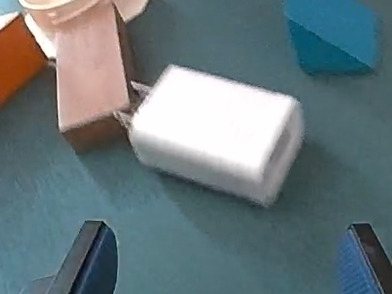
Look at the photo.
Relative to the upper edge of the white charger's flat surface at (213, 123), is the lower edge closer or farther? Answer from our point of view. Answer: Closer.
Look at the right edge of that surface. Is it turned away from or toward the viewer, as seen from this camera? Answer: Toward.
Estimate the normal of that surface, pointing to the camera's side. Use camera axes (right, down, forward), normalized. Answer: (-0.27, -0.51, -0.82)
